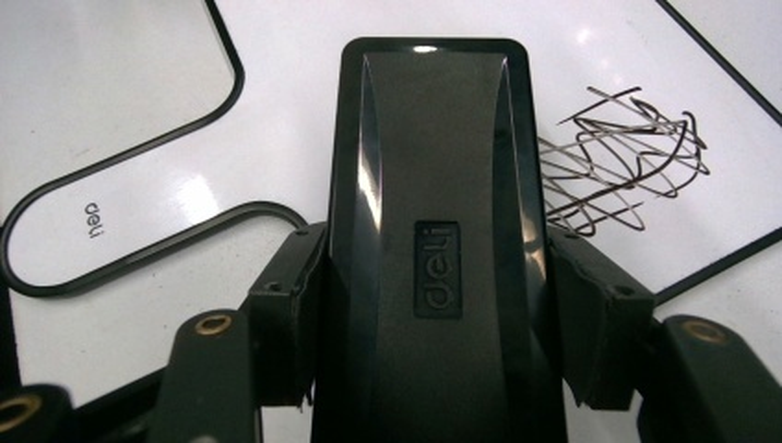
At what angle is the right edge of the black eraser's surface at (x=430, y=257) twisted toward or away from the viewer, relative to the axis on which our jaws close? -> 3 degrees toward the viewer.
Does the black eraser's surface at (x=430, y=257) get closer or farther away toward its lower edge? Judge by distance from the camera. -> Closer.
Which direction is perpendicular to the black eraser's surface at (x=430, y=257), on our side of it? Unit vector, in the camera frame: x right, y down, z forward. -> [-0.04, -0.34, -0.94]
